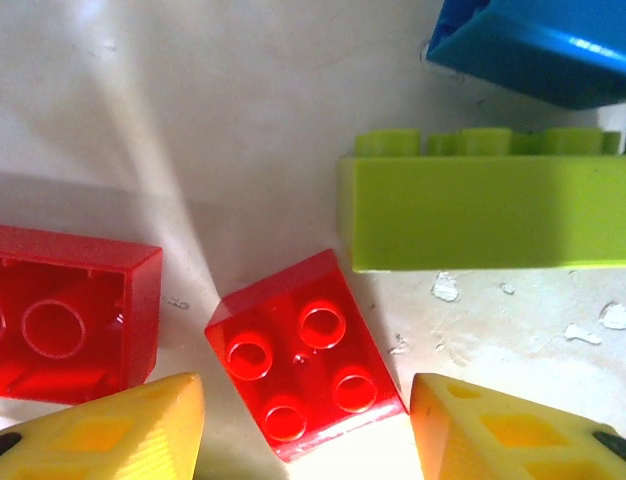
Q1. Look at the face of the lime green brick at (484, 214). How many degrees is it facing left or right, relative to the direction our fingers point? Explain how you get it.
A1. Normal (right, down, forward): x=0.06, y=0.21, z=-0.98
Fingers: x=-0.02, y=-0.43, z=0.90
Result: Right by 2°

